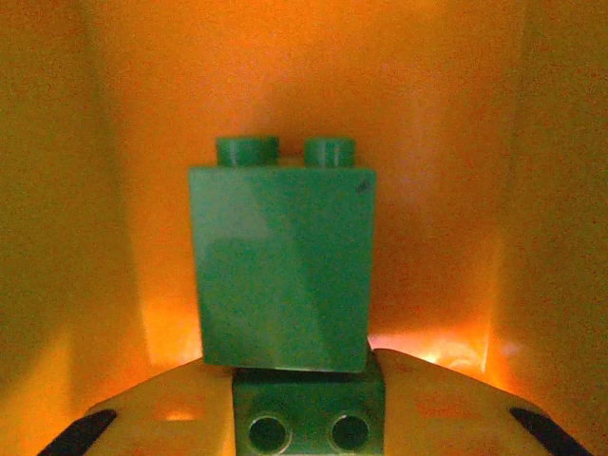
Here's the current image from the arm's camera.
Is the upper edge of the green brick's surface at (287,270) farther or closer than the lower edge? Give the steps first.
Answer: Normal (right, down, forward): x=-0.07, y=0.27, z=-0.96
Result: Closer.
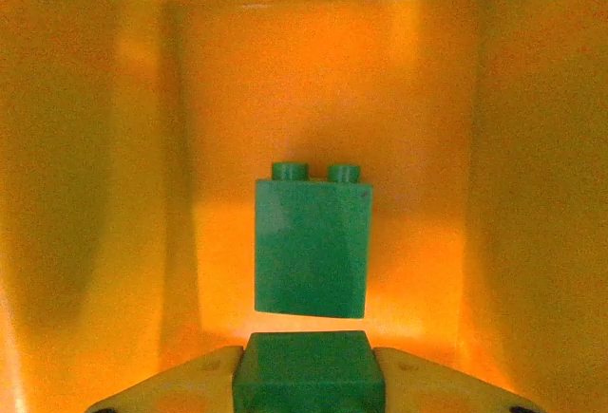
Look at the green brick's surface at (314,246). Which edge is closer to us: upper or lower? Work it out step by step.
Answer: Normal (right, down, forward): x=-0.05, y=0.09, z=-0.99
Result: Upper.
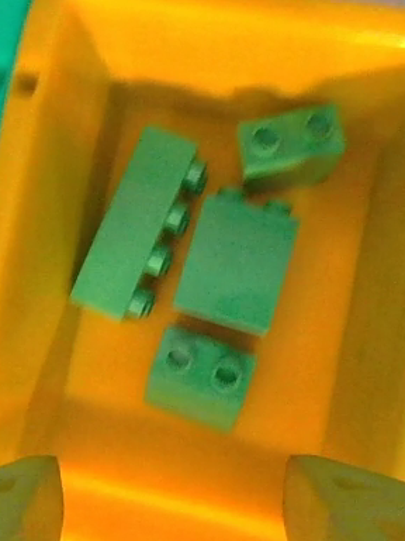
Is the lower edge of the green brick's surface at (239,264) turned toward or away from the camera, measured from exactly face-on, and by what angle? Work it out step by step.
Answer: Normal (right, down, forward): x=-0.06, y=-0.09, z=-0.99
Result: 6 degrees toward.
